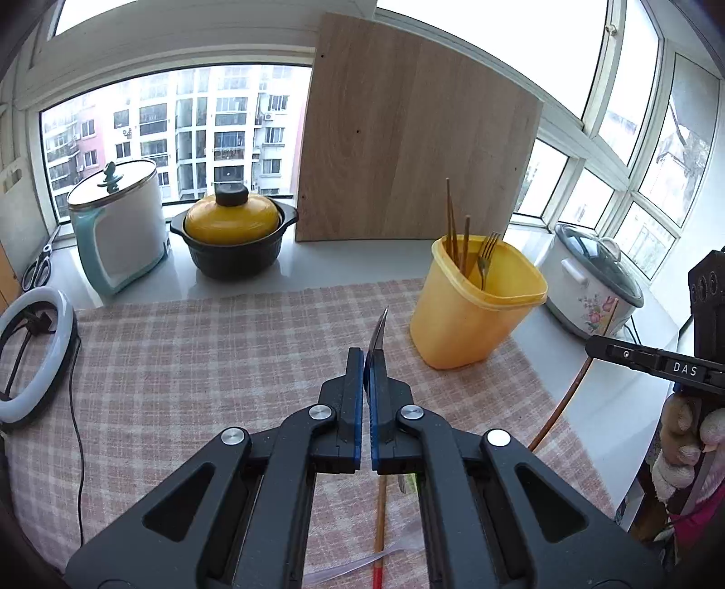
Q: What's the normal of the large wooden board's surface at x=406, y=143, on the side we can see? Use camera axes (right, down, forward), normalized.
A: (0.35, 0.60, -0.72)
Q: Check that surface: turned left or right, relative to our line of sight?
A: right
